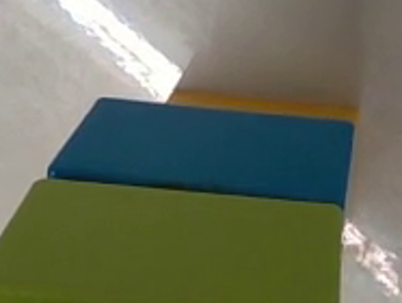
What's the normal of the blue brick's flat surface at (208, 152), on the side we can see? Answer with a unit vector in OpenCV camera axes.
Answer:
(0.05, -0.89, -0.45)
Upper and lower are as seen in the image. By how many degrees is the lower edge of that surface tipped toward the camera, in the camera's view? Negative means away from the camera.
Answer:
63
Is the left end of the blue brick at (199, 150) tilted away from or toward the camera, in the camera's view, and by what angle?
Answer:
6° away from the camera.
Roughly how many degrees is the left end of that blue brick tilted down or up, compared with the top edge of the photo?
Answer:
6° up.
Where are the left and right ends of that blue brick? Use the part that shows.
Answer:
(51, 134) and (350, 166)
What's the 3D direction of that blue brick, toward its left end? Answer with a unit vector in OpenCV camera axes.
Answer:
(-0.99, -0.11, 0.10)
